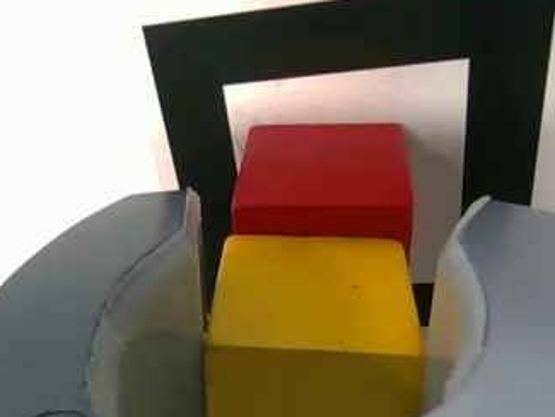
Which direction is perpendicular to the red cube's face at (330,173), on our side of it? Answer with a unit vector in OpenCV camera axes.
x=-0.03, y=-0.83, z=-0.56

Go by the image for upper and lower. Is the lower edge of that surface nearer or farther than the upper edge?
Nearer

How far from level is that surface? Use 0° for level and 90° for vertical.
89°

